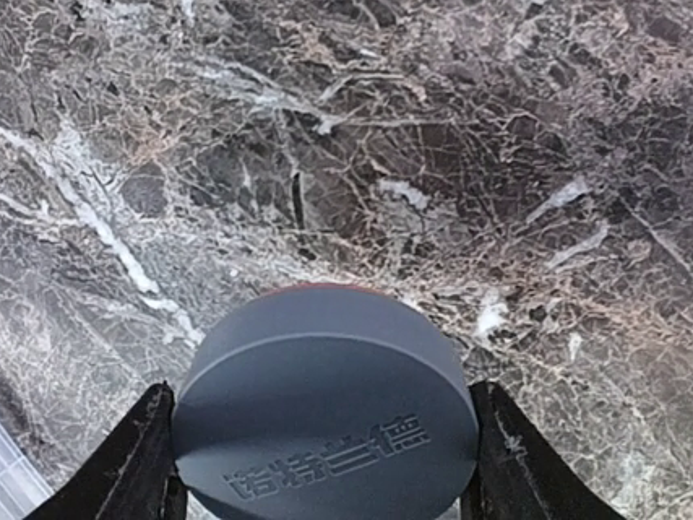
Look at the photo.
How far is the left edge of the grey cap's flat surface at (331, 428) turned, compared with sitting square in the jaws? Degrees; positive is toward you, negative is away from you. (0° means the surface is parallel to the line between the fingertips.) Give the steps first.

Normal (right, down, forward): [0.02, 0.36, -0.93]
Line between the fingertips: [1.00, -0.01, 0.04]
Result: -1

